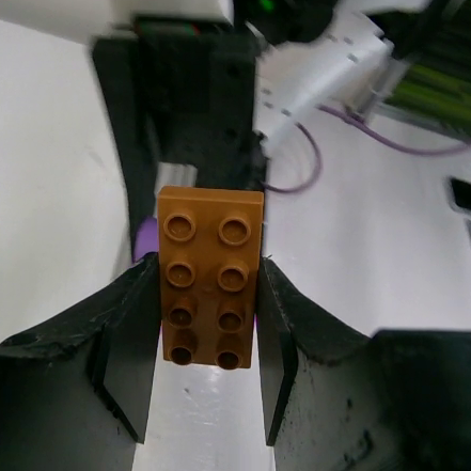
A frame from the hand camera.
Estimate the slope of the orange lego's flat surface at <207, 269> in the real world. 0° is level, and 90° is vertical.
58°.
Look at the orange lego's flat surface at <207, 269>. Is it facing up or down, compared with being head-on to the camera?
Down.
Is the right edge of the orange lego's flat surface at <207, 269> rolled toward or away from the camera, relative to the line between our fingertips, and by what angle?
Toward by 2°.
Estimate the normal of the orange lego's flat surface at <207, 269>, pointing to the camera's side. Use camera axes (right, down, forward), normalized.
(-0.03, 0.42, -0.91)
